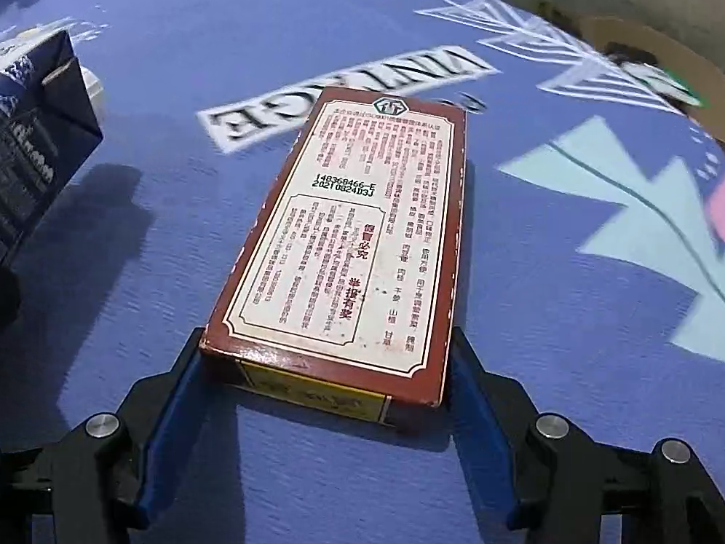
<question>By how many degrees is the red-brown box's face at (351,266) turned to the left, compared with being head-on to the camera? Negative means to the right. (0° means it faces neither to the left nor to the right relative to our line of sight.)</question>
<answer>-1</answer>
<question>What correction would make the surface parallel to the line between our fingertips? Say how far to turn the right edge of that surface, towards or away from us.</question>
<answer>Turn it away from us by 2 degrees.</answer>
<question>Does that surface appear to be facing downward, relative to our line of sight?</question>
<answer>No.</answer>
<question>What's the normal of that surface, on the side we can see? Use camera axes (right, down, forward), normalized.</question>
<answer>(0.03, -0.57, -0.82)</answer>
